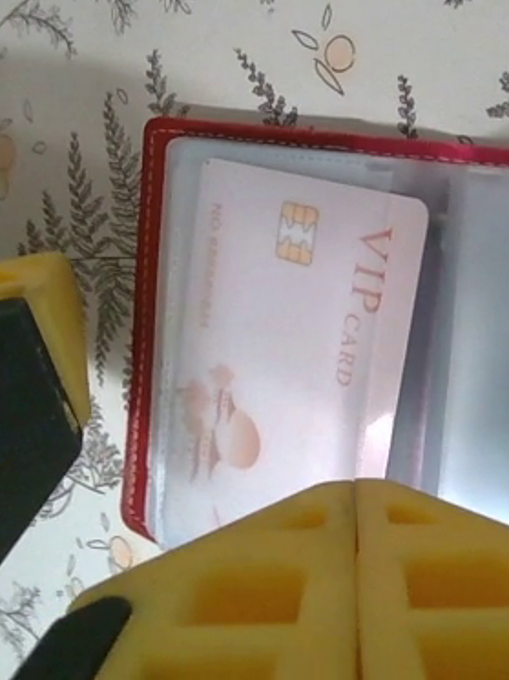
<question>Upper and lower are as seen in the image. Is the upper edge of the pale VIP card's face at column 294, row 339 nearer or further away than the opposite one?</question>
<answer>Nearer.</answer>
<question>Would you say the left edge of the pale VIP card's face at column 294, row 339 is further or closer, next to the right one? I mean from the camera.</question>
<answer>Further.</answer>
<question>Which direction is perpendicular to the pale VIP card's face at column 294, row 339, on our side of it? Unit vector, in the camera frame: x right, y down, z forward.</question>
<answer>[-0.67, 0.14, -0.73]</answer>
